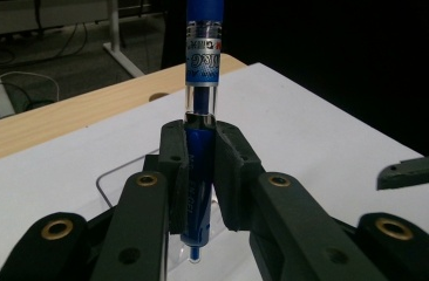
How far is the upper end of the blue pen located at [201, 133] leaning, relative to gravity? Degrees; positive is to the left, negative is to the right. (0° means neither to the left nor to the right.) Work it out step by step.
Ends: upper [204, 0]; lower [197, 263]
Axis, lower to upper (right, down, forward): [0.03, -0.99, -0.14]
Up: [0.22, -0.69, -0.69]
Result: 16

